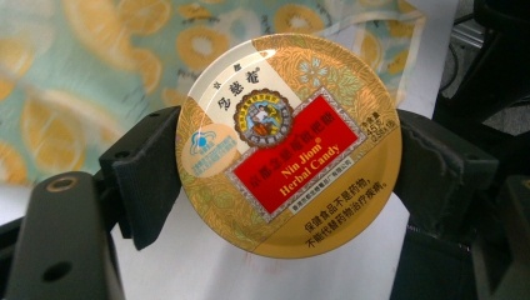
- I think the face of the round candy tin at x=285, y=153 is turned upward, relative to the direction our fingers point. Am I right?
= yes
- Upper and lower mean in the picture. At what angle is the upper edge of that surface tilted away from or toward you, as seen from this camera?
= 2° toward
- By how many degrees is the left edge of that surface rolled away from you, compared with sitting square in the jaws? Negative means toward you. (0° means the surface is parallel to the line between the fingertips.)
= 1
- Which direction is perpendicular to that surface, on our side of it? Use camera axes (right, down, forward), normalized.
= (-0.03, 0.03, -1.00)
